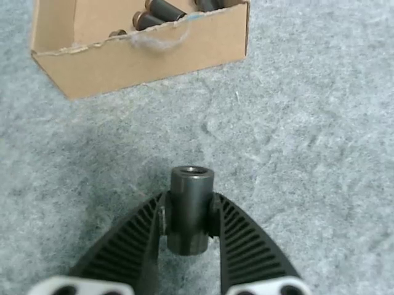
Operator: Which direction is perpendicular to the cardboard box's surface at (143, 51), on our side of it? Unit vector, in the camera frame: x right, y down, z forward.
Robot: (0.22, 0.86, -0.46)
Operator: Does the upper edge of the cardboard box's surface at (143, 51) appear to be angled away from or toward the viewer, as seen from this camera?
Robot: toward the viewer
